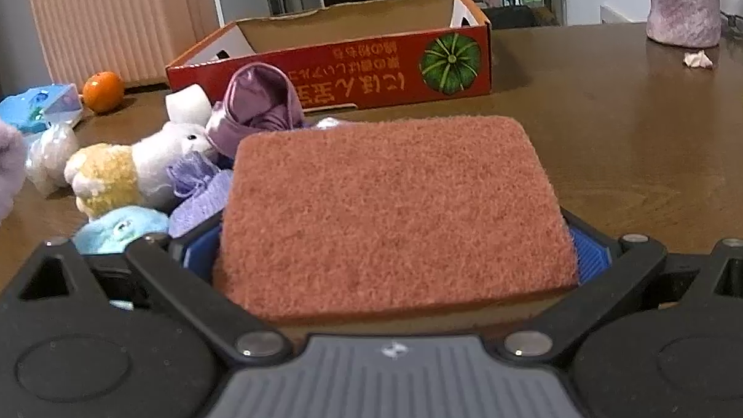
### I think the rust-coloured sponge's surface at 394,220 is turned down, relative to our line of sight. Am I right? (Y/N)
N

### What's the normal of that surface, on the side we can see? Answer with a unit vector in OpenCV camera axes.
[-0.02, -0.61, -0.79]

